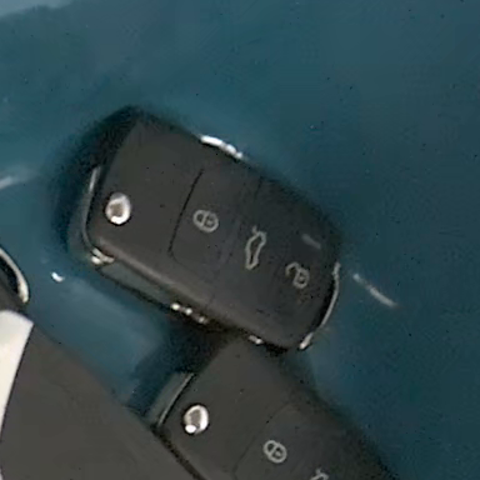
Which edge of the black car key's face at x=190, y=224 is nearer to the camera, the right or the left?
The left edge
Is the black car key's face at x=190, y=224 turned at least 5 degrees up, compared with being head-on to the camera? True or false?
True
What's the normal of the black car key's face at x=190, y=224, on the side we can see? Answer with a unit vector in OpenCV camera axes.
x=0.59, y=-0.17, z=-0.79
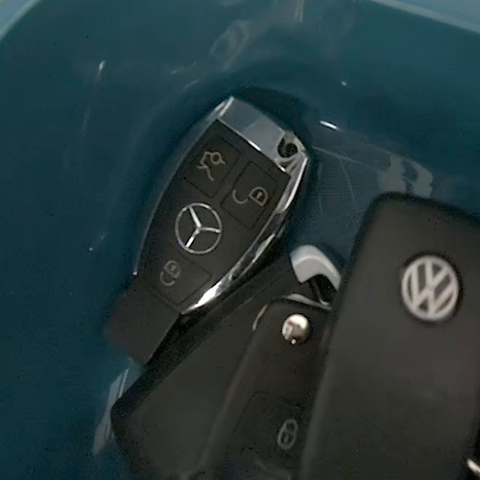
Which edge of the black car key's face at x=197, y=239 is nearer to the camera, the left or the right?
The right edge
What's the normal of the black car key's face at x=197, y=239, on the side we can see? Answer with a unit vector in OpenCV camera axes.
x=-0.43, y=0.06, z=-0.90
